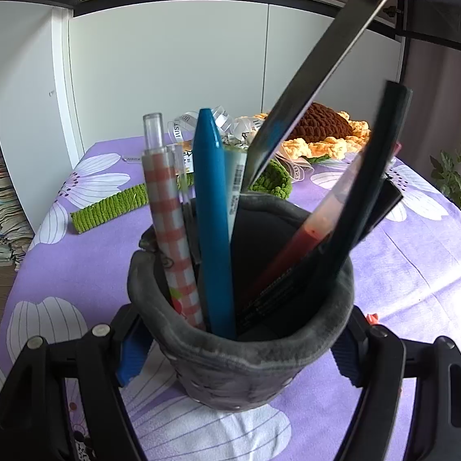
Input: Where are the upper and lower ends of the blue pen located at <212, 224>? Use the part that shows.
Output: <205, 108> and <224, 340>
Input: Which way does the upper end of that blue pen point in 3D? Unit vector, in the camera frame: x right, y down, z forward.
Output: [-0.06, -0.96, -0.26]
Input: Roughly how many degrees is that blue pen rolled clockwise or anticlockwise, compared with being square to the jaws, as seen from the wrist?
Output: Anticlockwise by 3 degrees
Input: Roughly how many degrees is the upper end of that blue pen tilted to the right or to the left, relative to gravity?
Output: To the left by 3 degrees
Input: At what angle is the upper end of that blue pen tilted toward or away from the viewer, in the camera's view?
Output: Toward the viewer by 17 degrees
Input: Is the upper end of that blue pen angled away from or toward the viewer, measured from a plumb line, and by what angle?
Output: Away from the viewer by 26 degrees
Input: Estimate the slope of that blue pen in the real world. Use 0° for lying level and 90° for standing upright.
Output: 64 degrees
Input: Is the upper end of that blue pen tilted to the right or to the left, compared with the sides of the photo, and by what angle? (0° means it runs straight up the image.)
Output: To the left by 4 degrees
